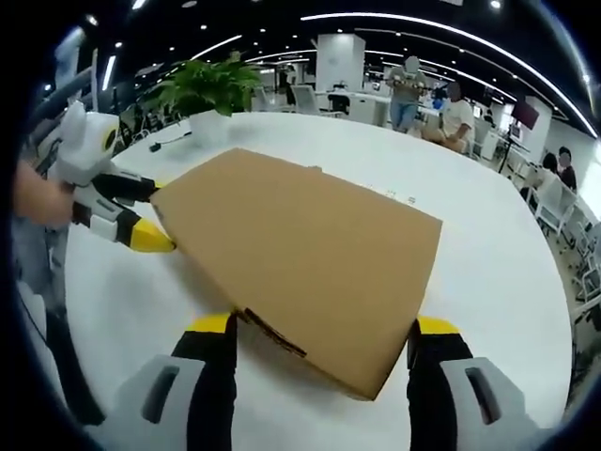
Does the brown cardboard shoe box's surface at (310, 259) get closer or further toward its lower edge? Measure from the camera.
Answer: Closer
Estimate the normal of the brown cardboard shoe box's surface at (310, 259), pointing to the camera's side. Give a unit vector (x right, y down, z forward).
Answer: [-0.06, -0.71, -0.71]
